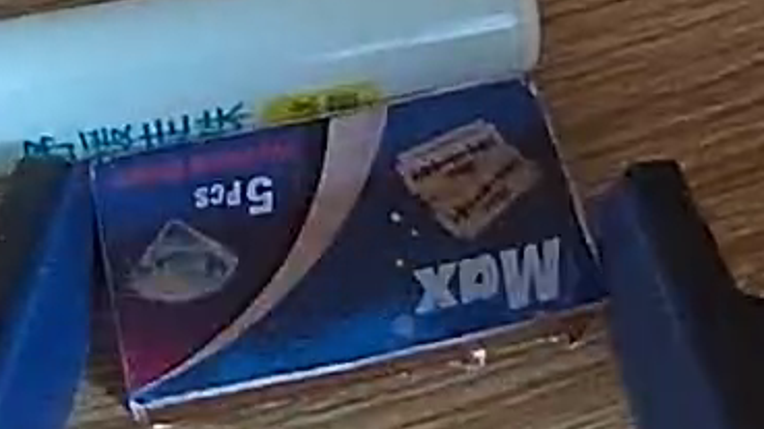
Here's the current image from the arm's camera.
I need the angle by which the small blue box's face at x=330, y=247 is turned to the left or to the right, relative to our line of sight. to the right by 2°
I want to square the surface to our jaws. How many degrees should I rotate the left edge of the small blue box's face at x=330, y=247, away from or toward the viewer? turn it away from the viewer by 2°
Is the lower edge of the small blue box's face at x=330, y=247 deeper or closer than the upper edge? closer
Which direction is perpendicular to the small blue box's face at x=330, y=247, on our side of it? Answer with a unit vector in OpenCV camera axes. (0.08, -0.32, -0.94)
